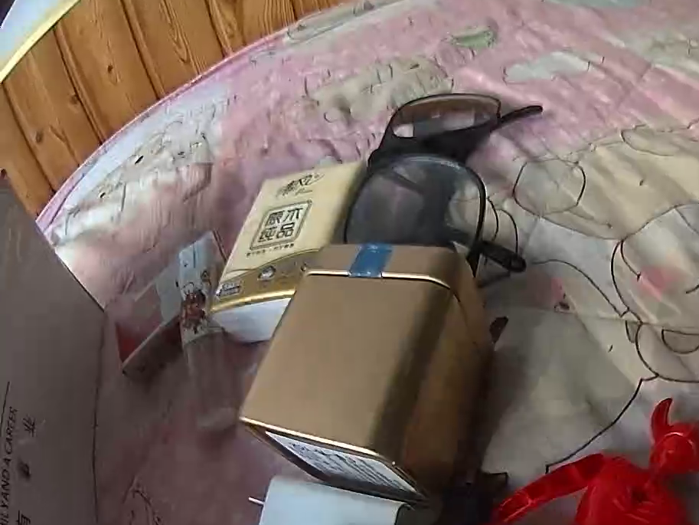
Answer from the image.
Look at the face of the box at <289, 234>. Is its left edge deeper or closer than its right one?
deeper
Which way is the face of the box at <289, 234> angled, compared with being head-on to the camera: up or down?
up
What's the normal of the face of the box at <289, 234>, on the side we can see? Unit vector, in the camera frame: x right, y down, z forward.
[-0.35, -0.67, -0.65]
